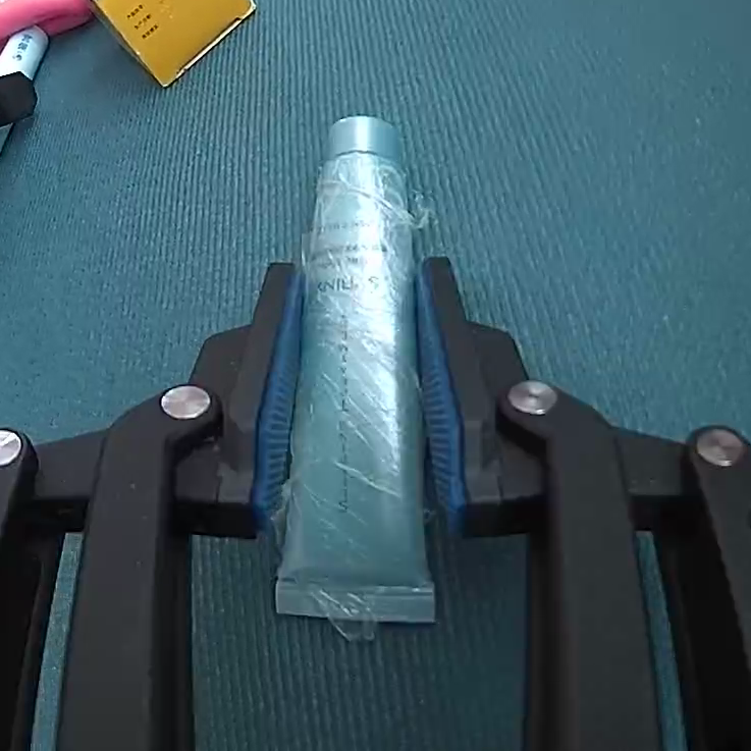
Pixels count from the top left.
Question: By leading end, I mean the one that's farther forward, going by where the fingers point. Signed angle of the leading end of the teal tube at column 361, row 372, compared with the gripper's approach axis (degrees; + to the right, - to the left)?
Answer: 1

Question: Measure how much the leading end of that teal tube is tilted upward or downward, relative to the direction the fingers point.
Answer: 32° up

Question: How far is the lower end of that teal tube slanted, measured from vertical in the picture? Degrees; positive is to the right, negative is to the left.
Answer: -1

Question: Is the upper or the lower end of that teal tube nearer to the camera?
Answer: Lower

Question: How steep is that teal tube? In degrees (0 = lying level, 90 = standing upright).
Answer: 2°

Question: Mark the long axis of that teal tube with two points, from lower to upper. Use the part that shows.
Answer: column 357, row 623 and column 363, row 117

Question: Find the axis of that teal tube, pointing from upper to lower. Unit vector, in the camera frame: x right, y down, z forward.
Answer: [0.00, 0.94, -0.34]

